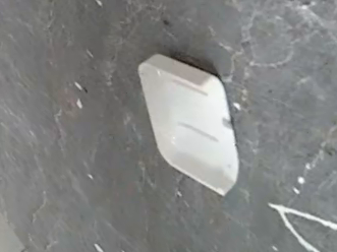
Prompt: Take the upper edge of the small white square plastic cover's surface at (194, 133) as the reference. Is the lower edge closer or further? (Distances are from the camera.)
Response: Further

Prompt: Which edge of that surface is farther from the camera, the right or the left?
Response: Left

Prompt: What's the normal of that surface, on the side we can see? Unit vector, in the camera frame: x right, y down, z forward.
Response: [-0.41, 0.65, -0.63]

